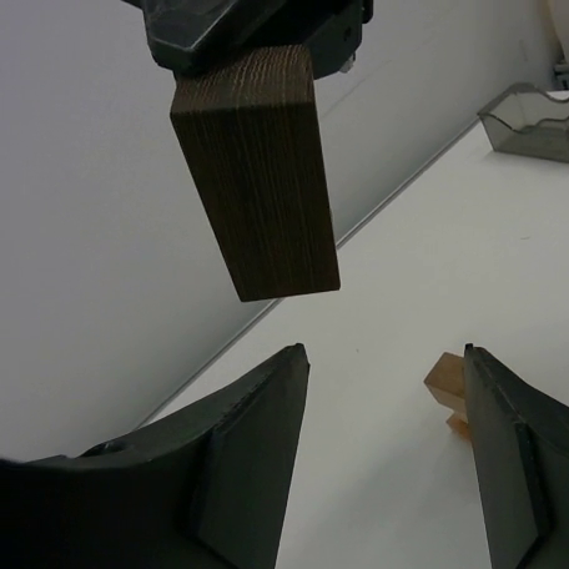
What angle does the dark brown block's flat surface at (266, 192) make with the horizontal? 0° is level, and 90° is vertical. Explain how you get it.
Normal (right, down, forward): (-0.02, 0.70, -0.71)
Up: (-0.56, -0.70, -0.44)
Result: 80°

